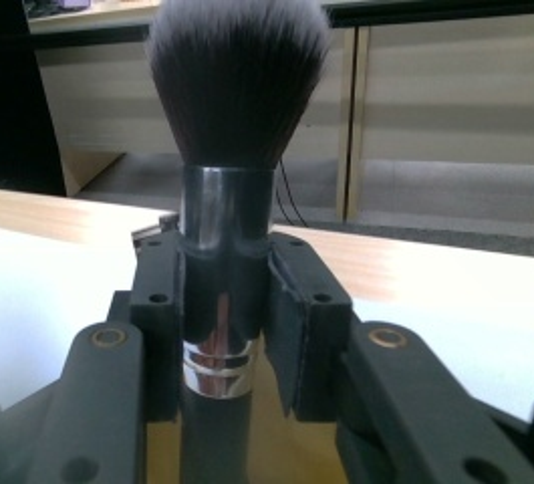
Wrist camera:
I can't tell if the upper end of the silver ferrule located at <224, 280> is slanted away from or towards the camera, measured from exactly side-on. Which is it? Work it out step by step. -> Ends: upper <226, 166>; lower <223, 398>
Axis, lower to upper (right, down, forward): x=0.04, y=-0.95, z=-0.32
Result: Towards
